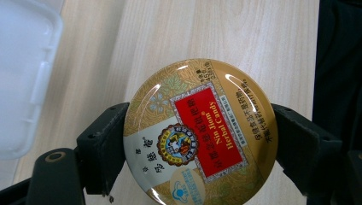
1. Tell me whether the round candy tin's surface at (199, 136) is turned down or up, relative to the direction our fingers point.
Up.
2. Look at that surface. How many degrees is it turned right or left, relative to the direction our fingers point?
0°.
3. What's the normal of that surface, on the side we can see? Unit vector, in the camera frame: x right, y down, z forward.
[0.00, -0.04, -1.00]
